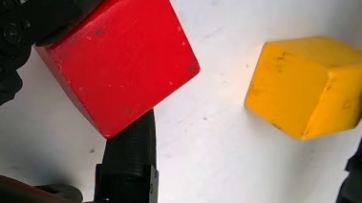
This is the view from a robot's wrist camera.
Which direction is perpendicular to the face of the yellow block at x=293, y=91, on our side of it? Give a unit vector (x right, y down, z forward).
[-0.82, 0.18, -0.55]
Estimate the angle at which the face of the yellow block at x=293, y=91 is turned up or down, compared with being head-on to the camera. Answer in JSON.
{"direction": "down", "degrees": 13}
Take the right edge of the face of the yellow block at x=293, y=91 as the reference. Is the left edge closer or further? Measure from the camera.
further
